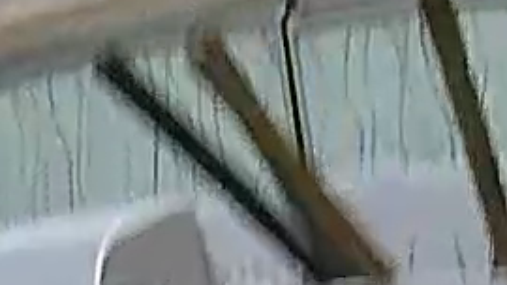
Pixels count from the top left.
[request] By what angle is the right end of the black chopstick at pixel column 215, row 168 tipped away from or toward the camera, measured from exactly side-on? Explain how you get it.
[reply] Ends: right column 332, row 282; left column 96, row 57
Axis, left to right (right, down, forward): [0.67, 0.69, 0.28]
Result: 16° away from the camera
